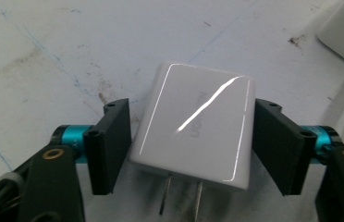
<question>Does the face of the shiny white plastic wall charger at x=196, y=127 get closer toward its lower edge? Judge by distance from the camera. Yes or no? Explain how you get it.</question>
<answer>Normal (right, down, forward): [-0.04, -0.37, -0.93]
Result: yes</answer>
